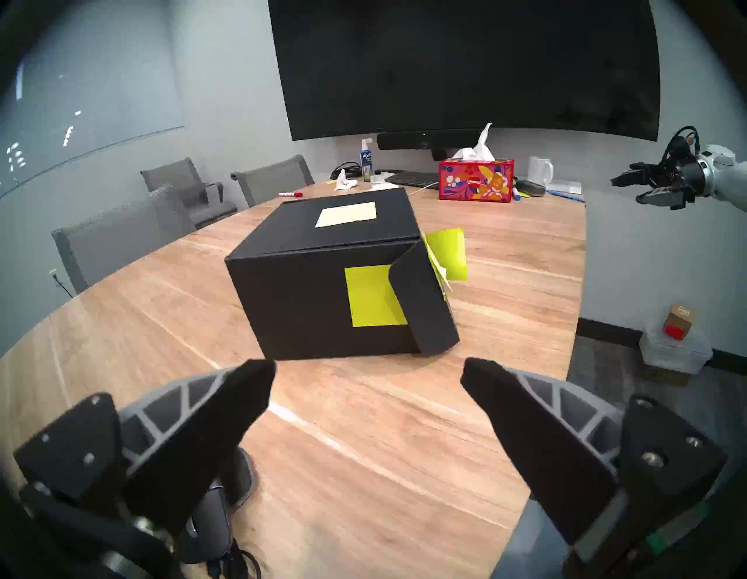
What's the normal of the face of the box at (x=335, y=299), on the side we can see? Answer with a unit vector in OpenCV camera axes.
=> (-0.02, 0.54, -0.84)
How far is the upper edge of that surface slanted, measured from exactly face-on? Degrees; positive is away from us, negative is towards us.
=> -35
